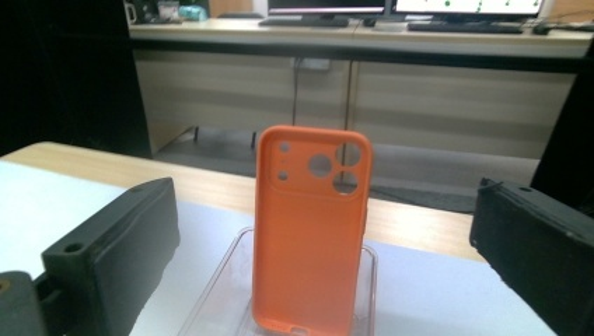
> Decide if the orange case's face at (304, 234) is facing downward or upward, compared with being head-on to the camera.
downward
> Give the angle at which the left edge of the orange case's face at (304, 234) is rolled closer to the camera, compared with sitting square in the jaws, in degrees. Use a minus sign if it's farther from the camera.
-12
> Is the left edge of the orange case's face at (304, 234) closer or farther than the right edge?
farther
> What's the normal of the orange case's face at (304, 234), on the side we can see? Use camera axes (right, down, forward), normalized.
(-0.21, 0.19, -0.96)
